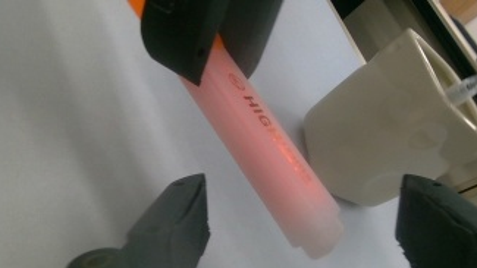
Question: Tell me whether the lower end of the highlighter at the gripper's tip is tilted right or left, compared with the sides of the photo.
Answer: Right

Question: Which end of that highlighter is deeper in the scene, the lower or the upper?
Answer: The upper end

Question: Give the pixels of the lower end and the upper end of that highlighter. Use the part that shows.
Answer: (332,250) and (196,48)

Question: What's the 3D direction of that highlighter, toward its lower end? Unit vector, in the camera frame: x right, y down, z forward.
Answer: (0.53, 0.81, -0.25)

